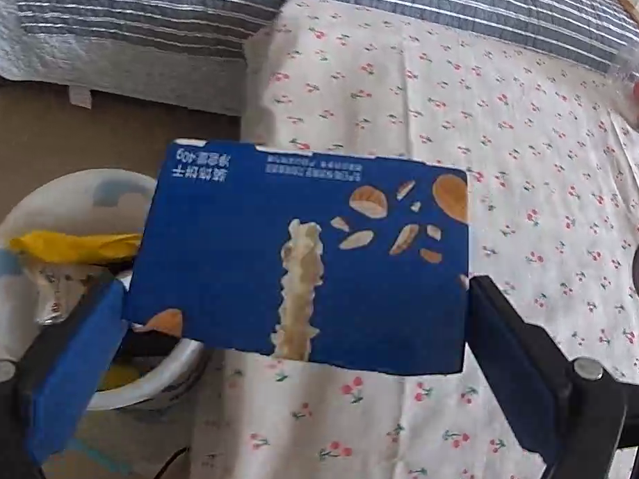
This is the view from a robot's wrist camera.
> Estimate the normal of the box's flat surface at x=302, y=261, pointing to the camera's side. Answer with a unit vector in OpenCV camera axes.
(-0.01, -0.29, -0.96)
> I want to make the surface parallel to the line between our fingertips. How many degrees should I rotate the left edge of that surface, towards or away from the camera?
turn it 5° towards the camera
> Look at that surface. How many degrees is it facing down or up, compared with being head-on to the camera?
14° up
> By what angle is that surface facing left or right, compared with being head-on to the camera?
3° left
